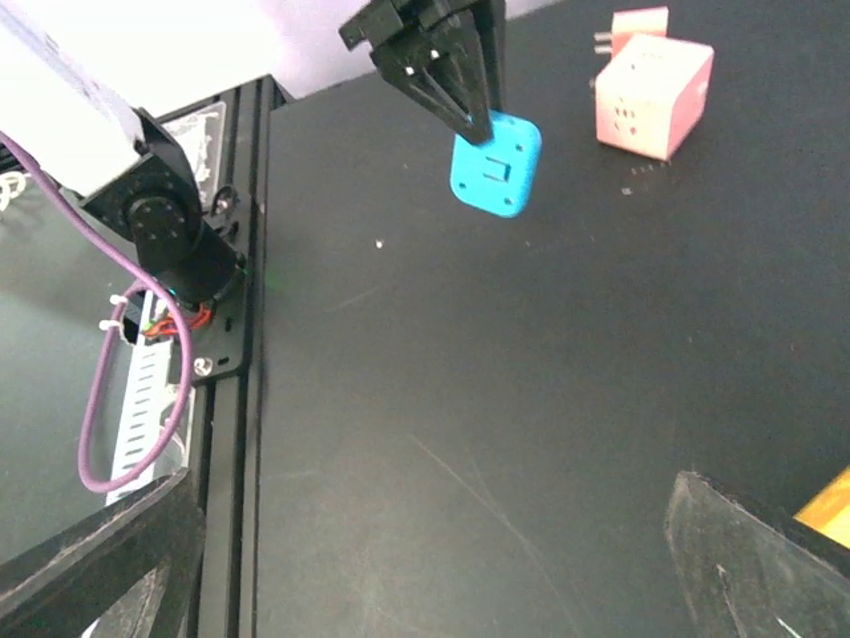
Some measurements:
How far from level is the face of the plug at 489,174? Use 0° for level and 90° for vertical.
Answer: 67°
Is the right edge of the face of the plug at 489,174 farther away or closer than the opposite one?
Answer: closer
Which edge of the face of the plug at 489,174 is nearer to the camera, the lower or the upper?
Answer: the upper edge
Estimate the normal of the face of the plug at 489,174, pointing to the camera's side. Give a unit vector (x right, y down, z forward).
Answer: x=-0.49, y=0.58, z=-0.64
